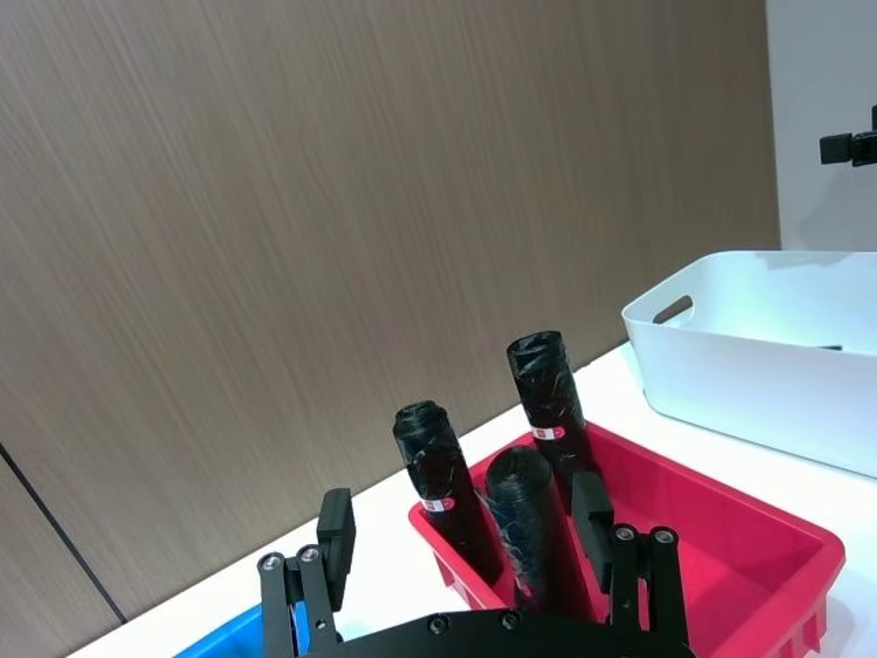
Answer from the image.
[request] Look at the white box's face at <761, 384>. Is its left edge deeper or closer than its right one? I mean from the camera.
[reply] deeper
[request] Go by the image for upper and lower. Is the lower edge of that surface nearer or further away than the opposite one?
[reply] further away
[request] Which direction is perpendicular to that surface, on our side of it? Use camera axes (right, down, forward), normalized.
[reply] (-0.77, 0.50, -0.41)
